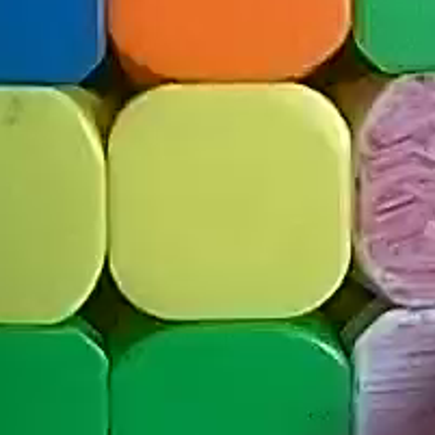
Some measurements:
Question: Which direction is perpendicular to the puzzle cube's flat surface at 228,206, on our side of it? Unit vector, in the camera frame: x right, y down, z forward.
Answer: (0.07, 0.11, -0.99)

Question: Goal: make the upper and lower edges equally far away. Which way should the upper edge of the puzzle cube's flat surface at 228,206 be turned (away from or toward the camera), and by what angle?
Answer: Turn it away from the camera by 6 deg.

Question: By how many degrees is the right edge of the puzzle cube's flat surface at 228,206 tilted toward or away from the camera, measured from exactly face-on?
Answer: Away by 5 deg.

